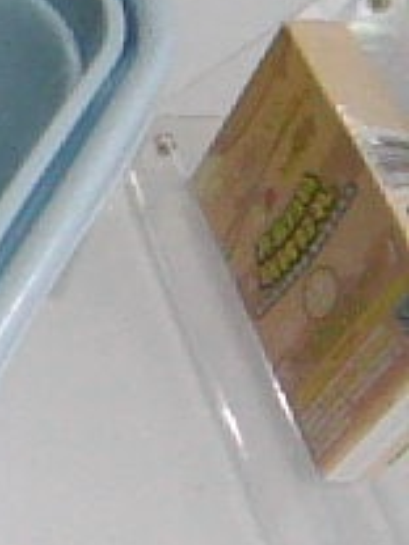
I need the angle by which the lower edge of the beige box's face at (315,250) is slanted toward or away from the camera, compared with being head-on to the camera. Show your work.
Normal (right, down, forward): (-0.86, -0.06, -0.51)
Result: toward the camera by 7 deg
